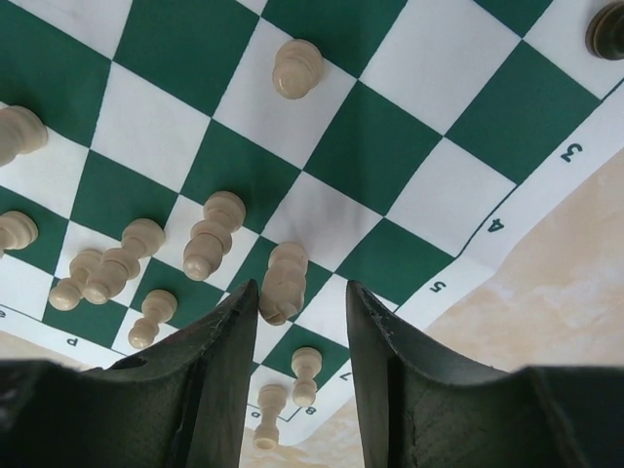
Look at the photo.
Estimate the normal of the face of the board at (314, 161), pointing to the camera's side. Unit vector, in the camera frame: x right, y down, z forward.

x=-0.05, y=0.52, z=-0.85

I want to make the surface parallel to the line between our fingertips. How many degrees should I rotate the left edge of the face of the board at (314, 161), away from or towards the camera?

turn it 4 degrees towards the camera

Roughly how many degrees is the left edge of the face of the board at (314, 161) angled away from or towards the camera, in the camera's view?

3 degrees away from the camera

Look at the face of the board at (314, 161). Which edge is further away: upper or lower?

the lower edge

